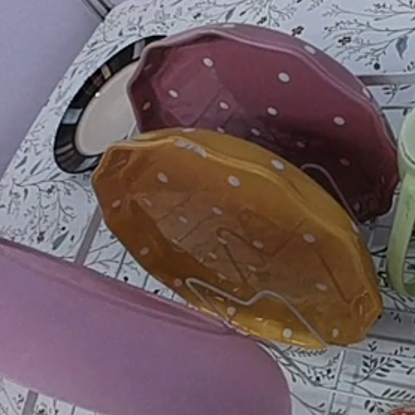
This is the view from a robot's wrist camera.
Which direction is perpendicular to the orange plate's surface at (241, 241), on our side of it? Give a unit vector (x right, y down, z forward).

(-0.50, 0.68, -0.53)

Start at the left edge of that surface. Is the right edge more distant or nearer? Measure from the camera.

nearer

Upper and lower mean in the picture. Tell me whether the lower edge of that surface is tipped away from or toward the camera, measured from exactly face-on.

away

